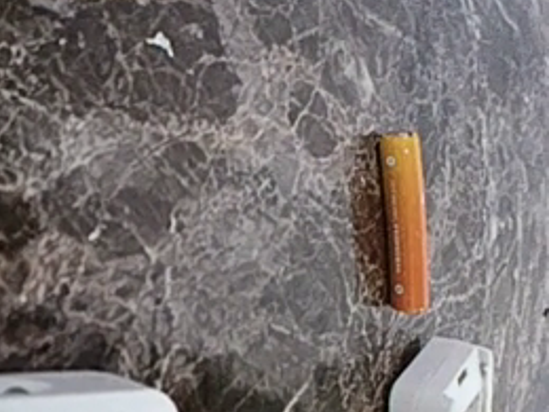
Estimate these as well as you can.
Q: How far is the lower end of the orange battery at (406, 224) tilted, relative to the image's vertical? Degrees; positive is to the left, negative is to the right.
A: -4
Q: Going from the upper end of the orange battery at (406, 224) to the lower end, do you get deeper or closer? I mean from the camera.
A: Deeper
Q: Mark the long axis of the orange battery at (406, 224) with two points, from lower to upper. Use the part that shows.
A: (409, 313) and (398, 134)
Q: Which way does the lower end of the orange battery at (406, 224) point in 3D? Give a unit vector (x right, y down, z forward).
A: x=0.10, y=0.98, z=0.18
